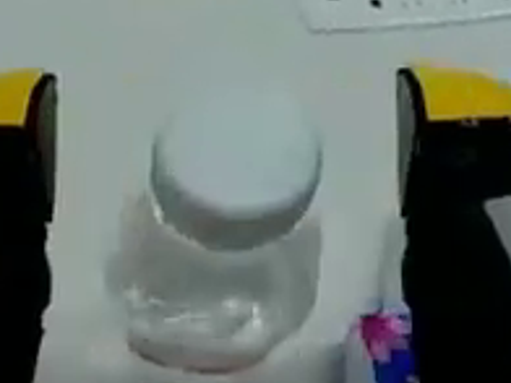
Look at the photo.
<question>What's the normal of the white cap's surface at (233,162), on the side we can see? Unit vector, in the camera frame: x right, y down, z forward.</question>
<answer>[0.13, -0.38, -0.92]</answer>
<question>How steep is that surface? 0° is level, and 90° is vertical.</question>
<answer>6 degrees</answer>
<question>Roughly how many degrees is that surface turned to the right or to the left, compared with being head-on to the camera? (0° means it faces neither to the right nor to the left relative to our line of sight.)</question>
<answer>To the right by 7 degrees</answer>
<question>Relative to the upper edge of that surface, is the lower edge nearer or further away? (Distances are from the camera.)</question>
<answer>Nearer</answer>
